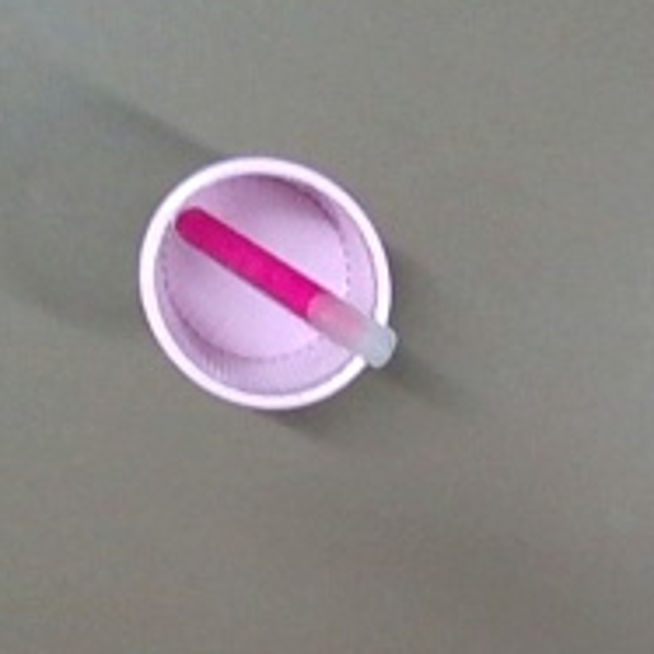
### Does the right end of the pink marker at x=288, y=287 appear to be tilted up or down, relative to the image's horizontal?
down

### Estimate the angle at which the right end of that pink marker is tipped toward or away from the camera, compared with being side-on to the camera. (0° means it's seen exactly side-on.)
44° toward

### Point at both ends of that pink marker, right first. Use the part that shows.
x=391, y=356 and x=180, y=215

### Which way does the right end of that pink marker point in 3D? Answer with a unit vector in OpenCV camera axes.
(0.63, 0.41, -0.66)

